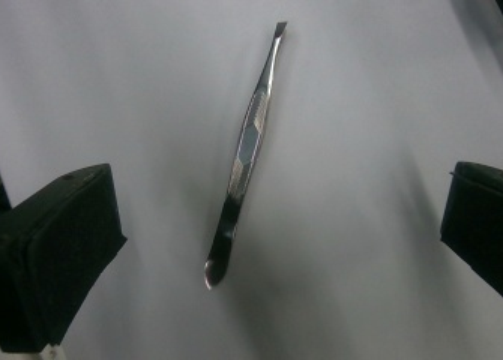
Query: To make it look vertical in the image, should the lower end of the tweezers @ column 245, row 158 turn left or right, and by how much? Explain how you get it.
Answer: Ends: lower column 210, row 288; upper column 281, row 21
Result: Turn it right by 15 degrees.
